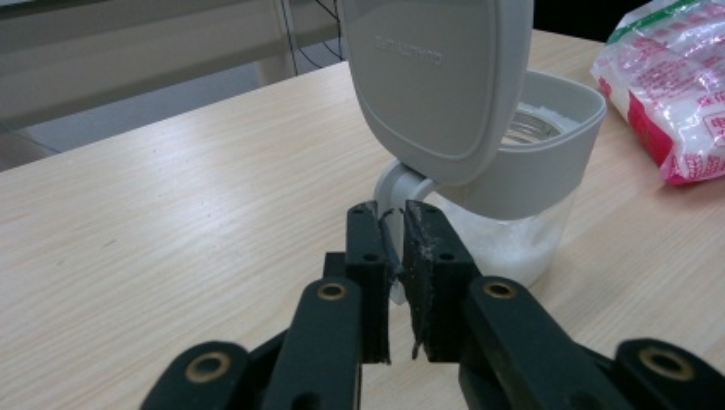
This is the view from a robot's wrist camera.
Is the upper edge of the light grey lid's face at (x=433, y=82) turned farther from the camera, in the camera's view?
nope
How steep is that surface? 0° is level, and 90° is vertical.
88°
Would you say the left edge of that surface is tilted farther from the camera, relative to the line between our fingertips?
yep
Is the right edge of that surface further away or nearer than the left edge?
nearer
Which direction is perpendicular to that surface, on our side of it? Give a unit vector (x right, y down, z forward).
[-0.81, 0.45, -0.38]
